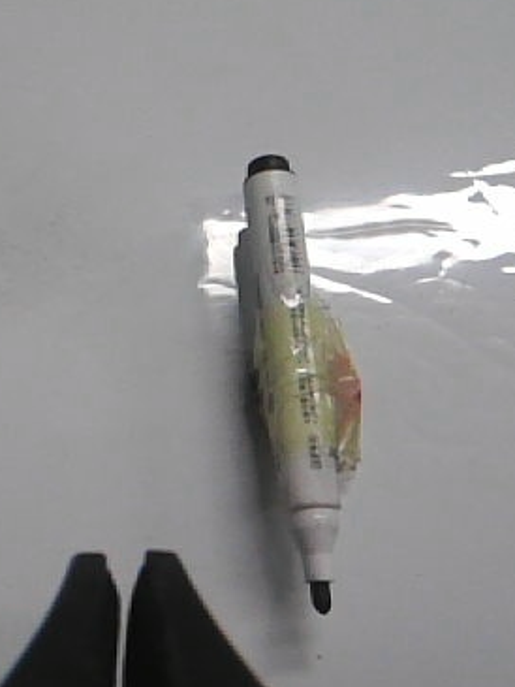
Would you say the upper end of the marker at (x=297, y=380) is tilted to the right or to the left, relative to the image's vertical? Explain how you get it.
Ends: upper (x=260, y=156); lower (x=336, y=611)
Result: left
